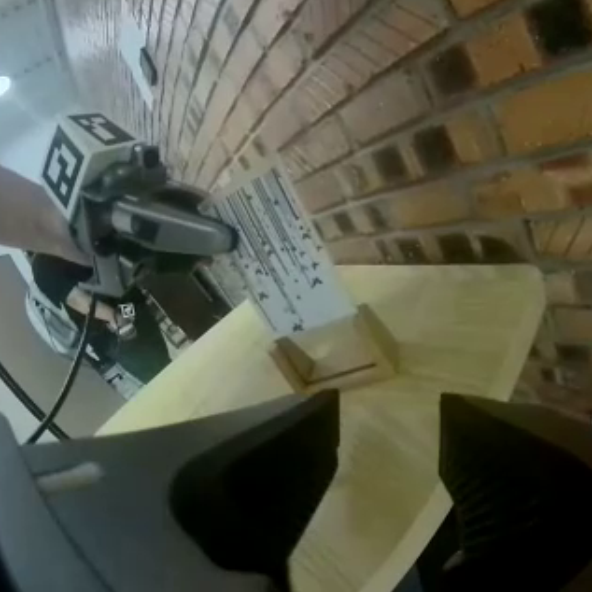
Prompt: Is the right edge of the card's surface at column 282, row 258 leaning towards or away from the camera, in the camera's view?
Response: Towards

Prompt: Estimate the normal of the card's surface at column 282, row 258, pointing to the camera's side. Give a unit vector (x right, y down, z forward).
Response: [-0.41, 0.40, -0.82]

